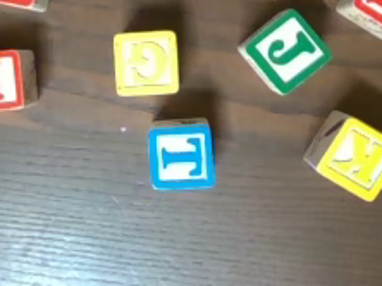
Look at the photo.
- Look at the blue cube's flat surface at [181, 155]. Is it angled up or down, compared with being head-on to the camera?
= Down
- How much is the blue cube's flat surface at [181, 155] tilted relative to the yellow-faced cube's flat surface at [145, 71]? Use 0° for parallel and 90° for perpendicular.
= 1°
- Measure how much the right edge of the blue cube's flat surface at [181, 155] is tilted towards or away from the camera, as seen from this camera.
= 2° towards the camera
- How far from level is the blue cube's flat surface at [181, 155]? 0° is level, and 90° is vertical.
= 2°
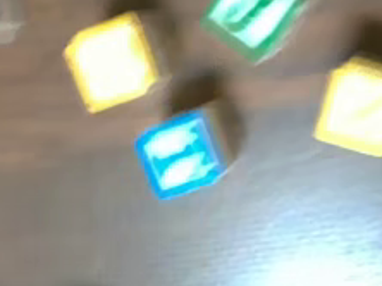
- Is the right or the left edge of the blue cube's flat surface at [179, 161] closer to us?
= The right edge
